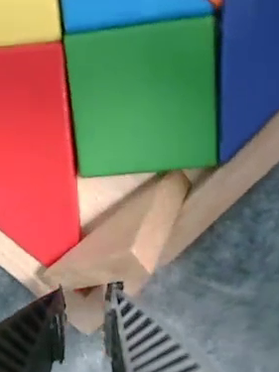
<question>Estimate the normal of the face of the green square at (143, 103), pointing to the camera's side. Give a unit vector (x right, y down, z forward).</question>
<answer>x=0.01, y=0.24, z=-0.97</answer>
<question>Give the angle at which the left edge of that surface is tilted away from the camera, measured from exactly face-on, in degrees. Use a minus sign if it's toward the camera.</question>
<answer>-1</answer>
